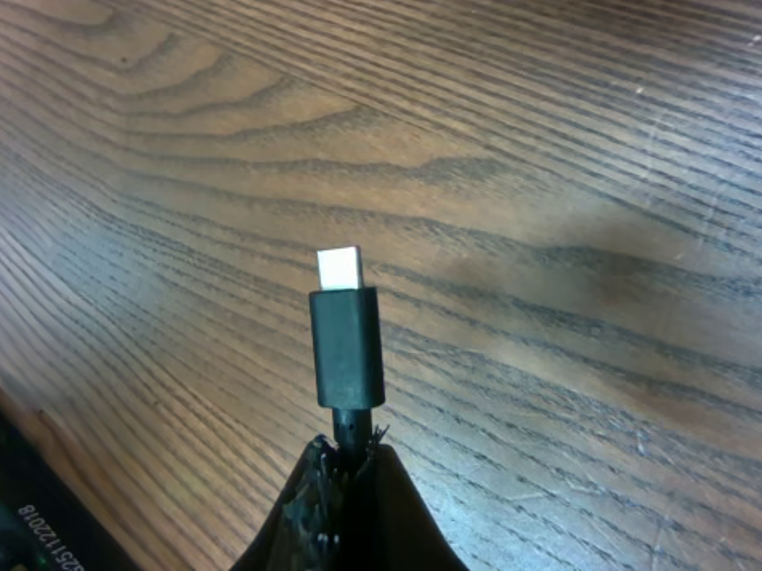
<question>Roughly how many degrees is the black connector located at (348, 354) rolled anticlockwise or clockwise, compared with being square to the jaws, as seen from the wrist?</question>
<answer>6 deg anticlockwise</answer>
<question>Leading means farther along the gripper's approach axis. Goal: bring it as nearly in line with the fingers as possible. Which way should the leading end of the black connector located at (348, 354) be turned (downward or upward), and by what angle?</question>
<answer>Turn it 63 deg down</answer>
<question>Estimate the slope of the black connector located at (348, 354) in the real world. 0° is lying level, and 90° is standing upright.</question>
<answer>0 deg</answer>
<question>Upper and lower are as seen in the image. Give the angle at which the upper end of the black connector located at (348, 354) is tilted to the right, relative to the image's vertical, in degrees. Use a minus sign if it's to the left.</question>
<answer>-5</answer>
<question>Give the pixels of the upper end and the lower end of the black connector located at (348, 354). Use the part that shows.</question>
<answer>(340, 248) and (357, 465)</answer>
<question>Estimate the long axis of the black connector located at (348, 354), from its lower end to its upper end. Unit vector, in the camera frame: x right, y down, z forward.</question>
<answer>[-0.08, -1.00, 0.03]</answer>
